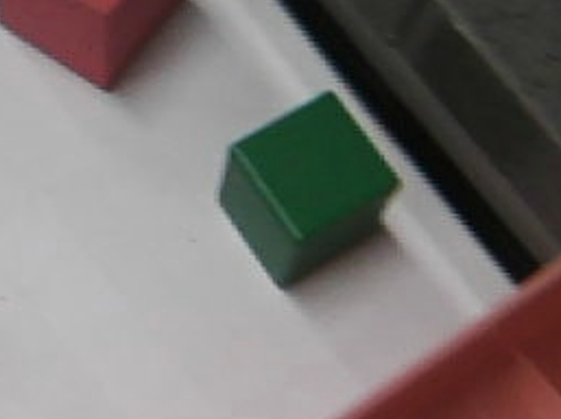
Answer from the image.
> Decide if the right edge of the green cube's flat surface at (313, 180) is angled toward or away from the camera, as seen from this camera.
away from the camera
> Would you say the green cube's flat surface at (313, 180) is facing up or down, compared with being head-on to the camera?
up
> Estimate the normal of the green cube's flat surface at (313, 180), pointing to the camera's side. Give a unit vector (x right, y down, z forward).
(0.13, -0.38, -0.91)
